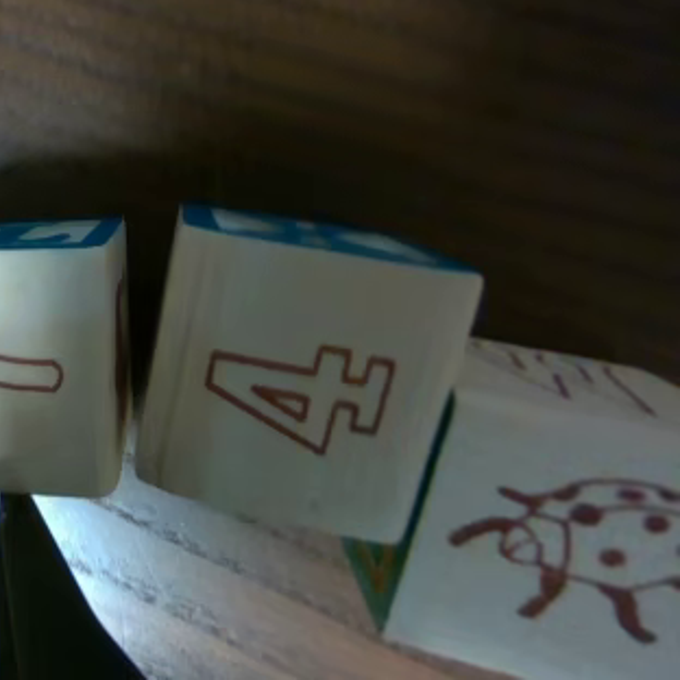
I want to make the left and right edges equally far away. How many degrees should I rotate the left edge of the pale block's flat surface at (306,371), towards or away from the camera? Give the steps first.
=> Normal (right, down, forward): (0.18, 0.26, -0.95)
Result: turn it away from the camera by 9 degrees
